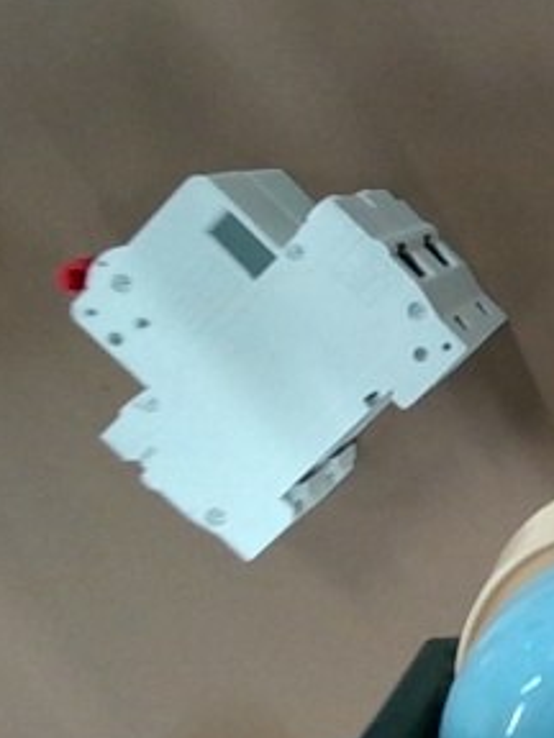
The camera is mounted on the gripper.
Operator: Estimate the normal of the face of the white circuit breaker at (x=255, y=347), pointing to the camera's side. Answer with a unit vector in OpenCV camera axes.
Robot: [-0.43, 0.22, -0.87]
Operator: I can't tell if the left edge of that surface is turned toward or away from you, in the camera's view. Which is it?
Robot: away
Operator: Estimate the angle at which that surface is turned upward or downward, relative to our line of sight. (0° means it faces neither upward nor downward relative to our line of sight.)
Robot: 13 degrees down
